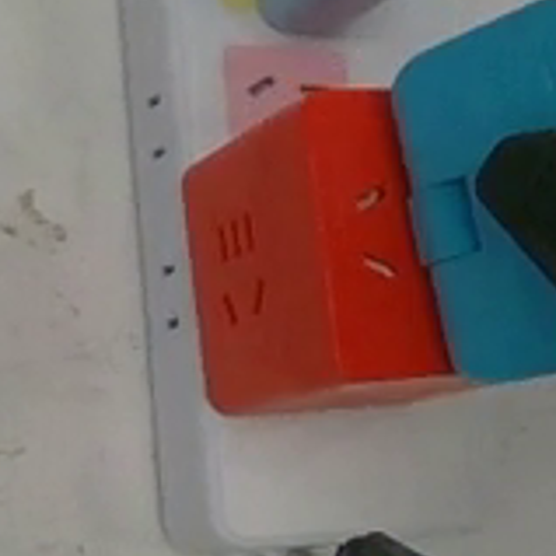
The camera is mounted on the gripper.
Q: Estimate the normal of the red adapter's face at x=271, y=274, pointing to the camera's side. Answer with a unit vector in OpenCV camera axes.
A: x=-0.87, y=0.07, z=-0.48
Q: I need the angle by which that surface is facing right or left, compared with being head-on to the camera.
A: left by 61°
